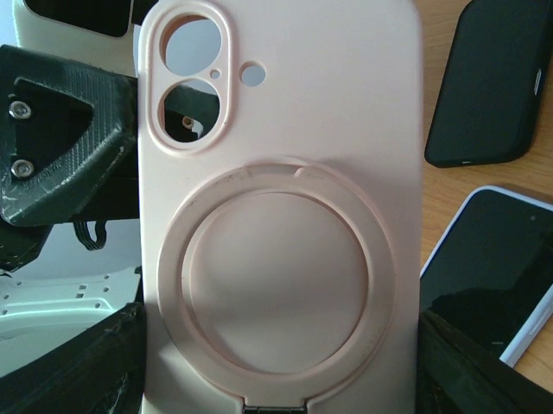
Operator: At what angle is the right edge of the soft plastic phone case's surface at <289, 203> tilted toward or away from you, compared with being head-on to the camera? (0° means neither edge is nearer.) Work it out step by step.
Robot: Normal (right, down, forward): [-0.12, -0.02, -0.99]
Result: 5° toward me
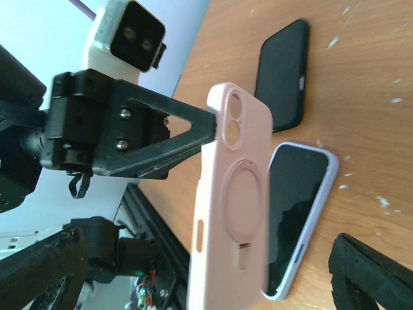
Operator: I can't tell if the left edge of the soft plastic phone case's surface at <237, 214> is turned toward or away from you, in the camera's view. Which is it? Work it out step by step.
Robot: Normal (right, down, forward): [0.68, 0.01, -0.73]
Result: Toward me
